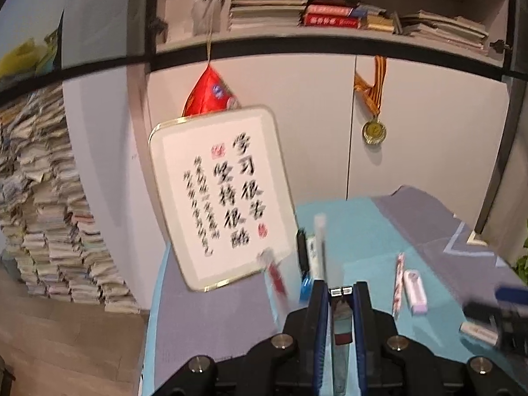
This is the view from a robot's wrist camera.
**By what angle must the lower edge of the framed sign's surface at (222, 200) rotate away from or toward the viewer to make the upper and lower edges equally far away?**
Turn it 1° toward the viewer.

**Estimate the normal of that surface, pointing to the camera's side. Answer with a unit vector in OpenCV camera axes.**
[0.27, 0.00, -0.96]

